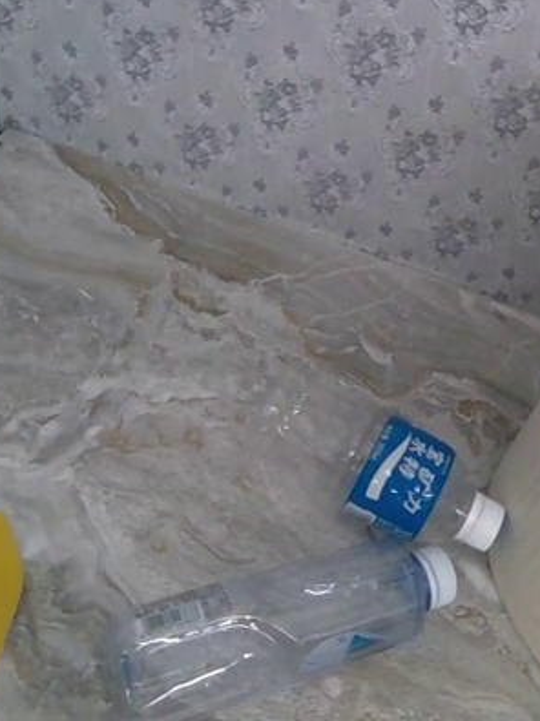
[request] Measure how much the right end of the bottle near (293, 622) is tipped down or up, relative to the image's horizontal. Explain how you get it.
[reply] Ends: right (454, 569); left (118, 679)
Result: 18 degrees up
